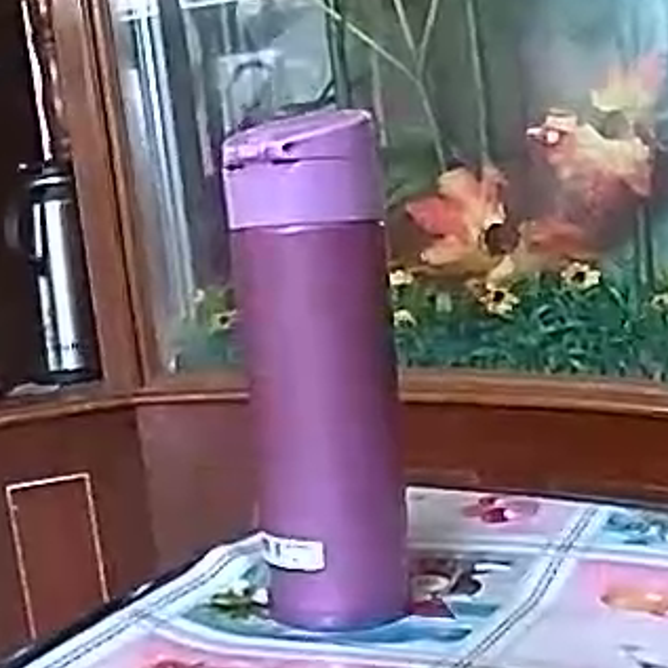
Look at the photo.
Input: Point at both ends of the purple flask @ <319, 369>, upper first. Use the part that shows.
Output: <289, 110> and <344, 633>
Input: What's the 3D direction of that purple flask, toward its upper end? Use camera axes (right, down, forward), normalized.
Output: x=-0.08, y=-0.99, z=-0.09
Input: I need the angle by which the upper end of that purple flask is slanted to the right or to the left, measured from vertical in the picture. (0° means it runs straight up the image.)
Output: left by 6 degrees
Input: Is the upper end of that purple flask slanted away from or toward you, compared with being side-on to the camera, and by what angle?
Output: toward by 7 degrees
